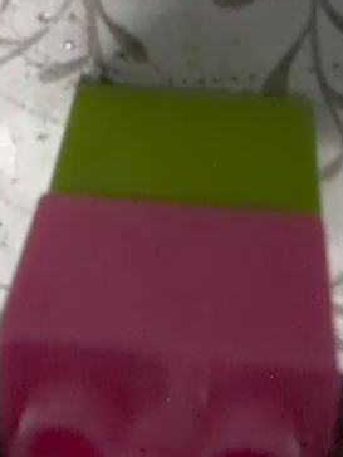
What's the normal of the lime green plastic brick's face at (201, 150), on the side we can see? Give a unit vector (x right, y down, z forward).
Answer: x=0.05, y=-0.75, z=-0.66
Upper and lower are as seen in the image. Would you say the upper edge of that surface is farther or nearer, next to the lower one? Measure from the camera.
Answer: farther
